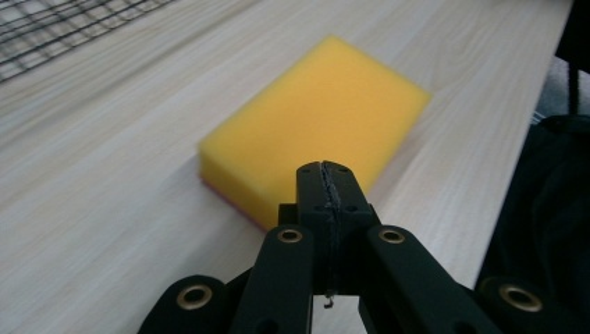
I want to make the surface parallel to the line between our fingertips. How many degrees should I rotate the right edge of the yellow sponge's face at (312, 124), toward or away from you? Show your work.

Normal (right, down, forward): (0.17, -0.46, -0.87)
Line between the fingertips: (1.00, 0.00, 0.00)
Result: turn it toward me by 10 degrees

